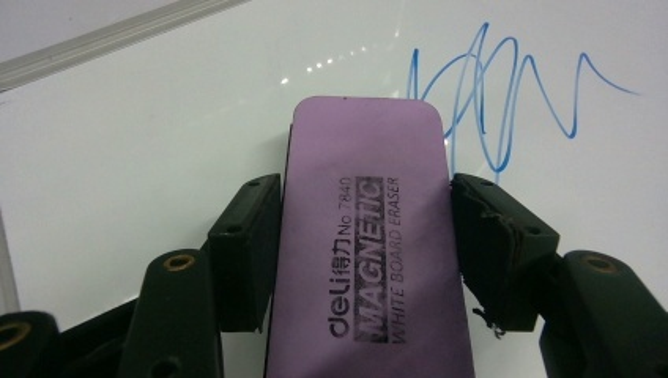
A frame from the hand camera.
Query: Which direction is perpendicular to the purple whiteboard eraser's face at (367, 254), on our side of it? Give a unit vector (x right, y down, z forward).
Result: x=0.00, y=-0.45, z=-0.90
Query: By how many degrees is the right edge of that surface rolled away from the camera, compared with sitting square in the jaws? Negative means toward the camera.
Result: 0
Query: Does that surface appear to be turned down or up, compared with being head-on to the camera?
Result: Up.
